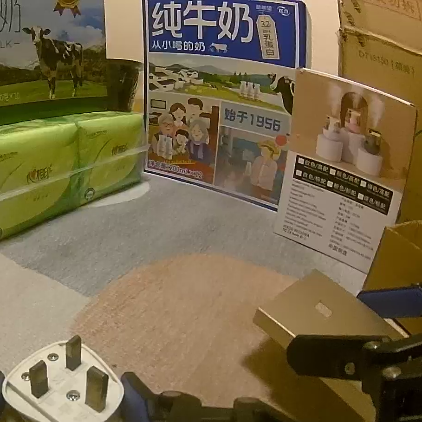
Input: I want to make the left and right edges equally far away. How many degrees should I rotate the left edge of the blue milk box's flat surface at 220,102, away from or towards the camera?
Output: turn it towards the camera by 20 deg
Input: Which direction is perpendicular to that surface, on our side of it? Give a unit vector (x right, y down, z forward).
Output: (-0.38, 0.26, -0.89)
